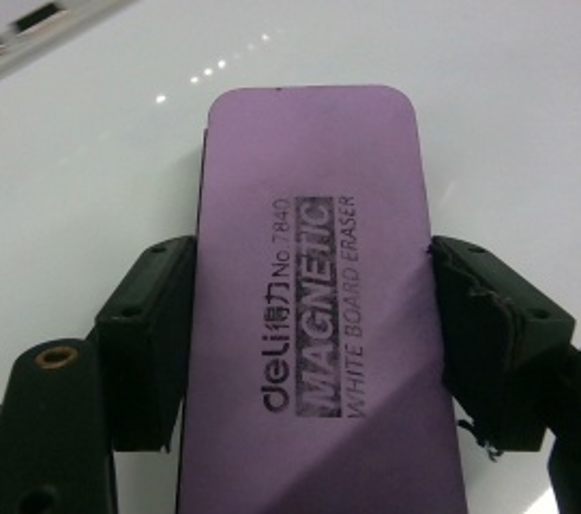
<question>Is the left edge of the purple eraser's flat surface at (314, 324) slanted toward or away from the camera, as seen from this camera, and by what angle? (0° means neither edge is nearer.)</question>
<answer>toward by 3°</answer>
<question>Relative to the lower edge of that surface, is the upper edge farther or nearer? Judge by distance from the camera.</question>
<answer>farther</answer>
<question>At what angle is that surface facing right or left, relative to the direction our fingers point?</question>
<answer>left by 3°</answer>
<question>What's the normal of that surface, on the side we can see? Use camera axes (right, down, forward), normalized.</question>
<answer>(0.01, -0.36, -0.93)</answer>
